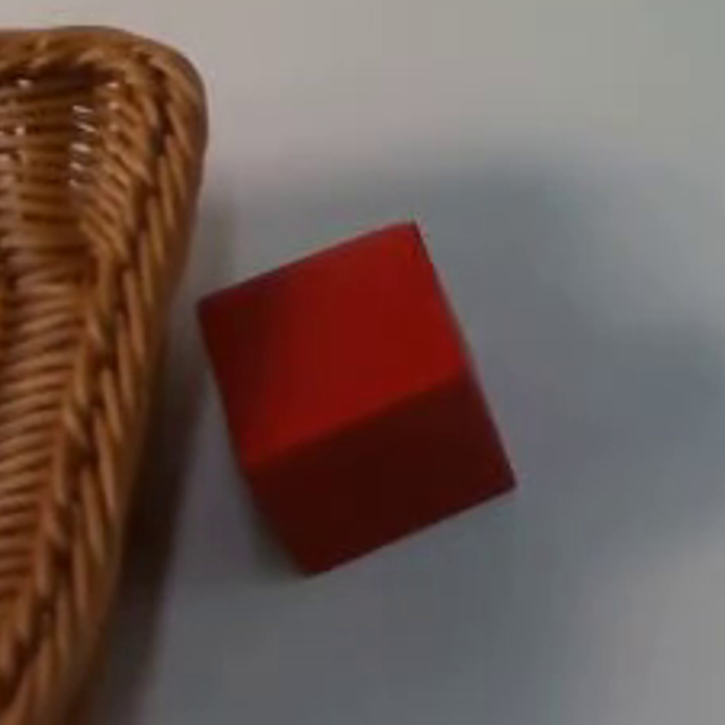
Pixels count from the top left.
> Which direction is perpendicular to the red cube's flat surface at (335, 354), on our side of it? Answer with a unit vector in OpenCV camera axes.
[-0.26, -0.57, -0.78]
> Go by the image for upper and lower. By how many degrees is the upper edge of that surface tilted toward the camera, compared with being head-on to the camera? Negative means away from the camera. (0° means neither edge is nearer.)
-36
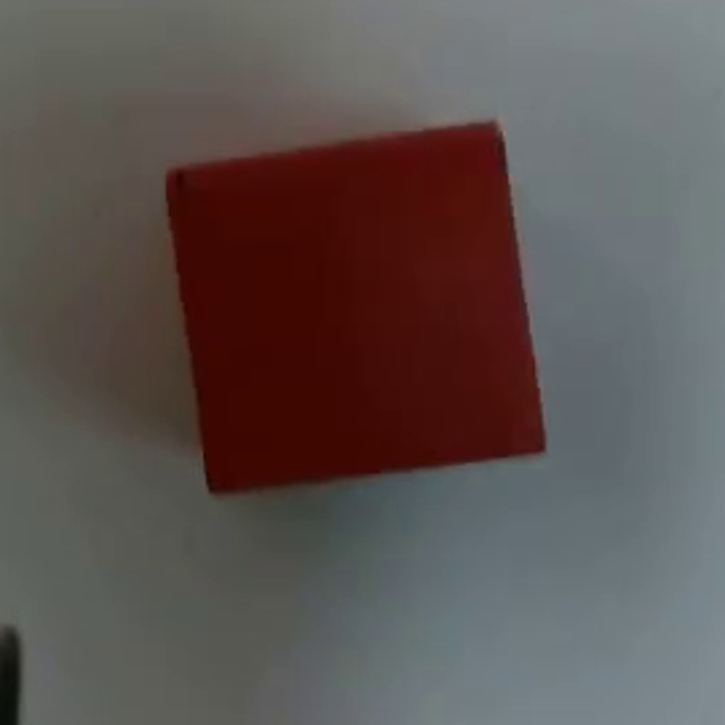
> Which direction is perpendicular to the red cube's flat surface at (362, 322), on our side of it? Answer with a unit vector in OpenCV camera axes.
[0.10, 0.04, -0.99]
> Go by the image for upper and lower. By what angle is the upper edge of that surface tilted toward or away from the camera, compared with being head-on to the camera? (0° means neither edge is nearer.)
1° toward the camera
